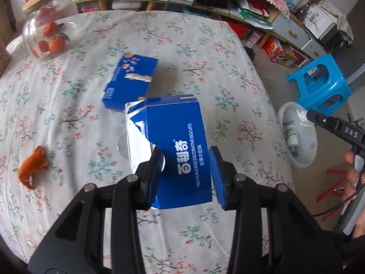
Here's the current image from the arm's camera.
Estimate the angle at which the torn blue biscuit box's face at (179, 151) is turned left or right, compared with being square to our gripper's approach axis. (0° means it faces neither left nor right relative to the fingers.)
Right by 7 degrees.

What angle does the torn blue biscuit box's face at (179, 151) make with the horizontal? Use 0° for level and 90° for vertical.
14 degrees.

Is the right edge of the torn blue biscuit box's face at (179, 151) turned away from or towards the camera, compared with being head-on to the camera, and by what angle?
Away by 4 degrees.

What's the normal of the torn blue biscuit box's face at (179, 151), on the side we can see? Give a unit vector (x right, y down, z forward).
[0.10, -0.06, -0.99]

